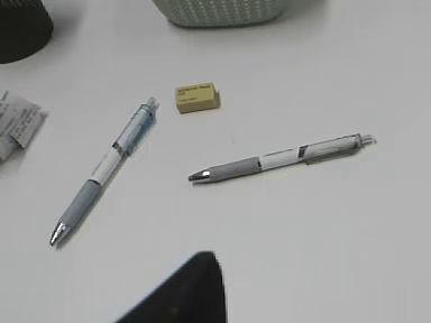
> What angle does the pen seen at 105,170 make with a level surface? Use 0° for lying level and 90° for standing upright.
1°.
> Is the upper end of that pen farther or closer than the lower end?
Farther.
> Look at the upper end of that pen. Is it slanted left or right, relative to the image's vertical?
Right.
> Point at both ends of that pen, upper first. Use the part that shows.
156,99 and 51,245
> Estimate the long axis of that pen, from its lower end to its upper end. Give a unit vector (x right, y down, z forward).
x=0.41, y=-0.75, z=0.52
